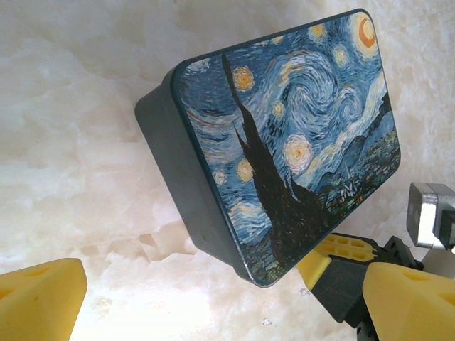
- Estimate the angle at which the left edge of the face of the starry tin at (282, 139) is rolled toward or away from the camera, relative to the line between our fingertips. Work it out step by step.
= Normal (right, down, forward): [0.53, 0.02, -0.85]
Line between the fingertips: [1.00, 0.01, 0.01]
Result: Toward by 31°.
